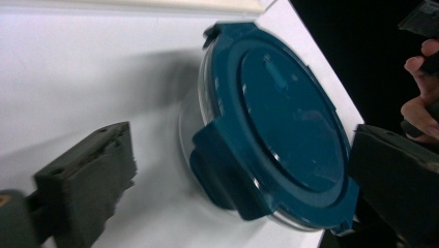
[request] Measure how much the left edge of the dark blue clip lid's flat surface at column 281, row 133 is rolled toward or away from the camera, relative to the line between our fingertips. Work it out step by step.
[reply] Normal (right, down, forward): (0.60, -0.40, -0.70)
Line between the fingertips: (1.00, 0.00, 0.00)
Result: toward by 37 degrees
